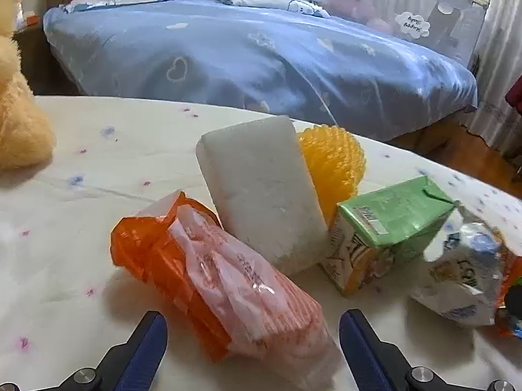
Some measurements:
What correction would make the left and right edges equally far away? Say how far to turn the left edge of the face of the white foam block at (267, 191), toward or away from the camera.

turn it away from the camera by 22 degrees

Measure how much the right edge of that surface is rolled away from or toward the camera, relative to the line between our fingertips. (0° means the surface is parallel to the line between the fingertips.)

away from the camera by 19 degrees

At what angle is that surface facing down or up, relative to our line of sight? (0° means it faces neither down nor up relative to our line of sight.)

up by 6 degrees

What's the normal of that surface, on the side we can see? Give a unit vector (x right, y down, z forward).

x=0.36, y=-0.09, z=-0.93

